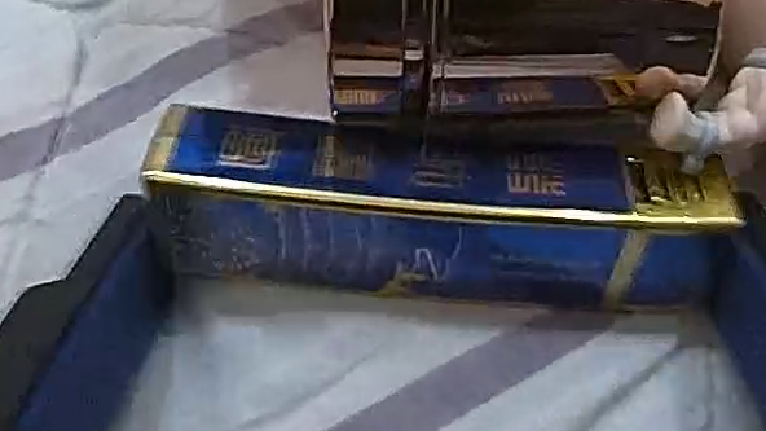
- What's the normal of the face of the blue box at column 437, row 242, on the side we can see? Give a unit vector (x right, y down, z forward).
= x=-0.09, y=0.70, z=-0.71
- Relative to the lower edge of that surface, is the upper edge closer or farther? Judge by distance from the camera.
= closer
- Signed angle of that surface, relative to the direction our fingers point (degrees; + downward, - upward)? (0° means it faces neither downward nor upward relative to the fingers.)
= 13
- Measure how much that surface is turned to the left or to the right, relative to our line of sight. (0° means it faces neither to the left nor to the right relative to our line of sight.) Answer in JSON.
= {"direction": "left", "degrees": 3}
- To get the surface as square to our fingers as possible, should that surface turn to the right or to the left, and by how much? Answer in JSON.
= {"turn": "right", "degrees": 3}
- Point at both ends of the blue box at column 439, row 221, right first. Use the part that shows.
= column 739, row 244 and column 142, row 176
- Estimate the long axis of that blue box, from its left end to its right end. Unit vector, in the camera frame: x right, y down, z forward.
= x=0.99, y=0.13, z=-0.03
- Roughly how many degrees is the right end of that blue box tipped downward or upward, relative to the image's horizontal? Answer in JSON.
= {"direction": "down", "degrees": 7}
